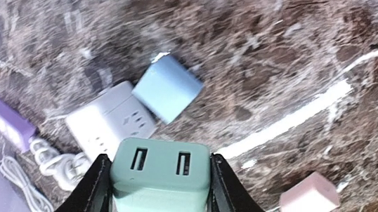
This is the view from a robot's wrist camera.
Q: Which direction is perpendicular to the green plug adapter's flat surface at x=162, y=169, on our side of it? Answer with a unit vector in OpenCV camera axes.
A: (0.11, -0.60, -0.79)
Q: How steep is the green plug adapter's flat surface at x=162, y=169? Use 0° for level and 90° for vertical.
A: 70°
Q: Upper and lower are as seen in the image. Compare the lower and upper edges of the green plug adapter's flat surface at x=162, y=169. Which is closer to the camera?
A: lower
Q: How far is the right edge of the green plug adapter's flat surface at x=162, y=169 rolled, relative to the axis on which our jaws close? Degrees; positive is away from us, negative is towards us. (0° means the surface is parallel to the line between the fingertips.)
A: 2
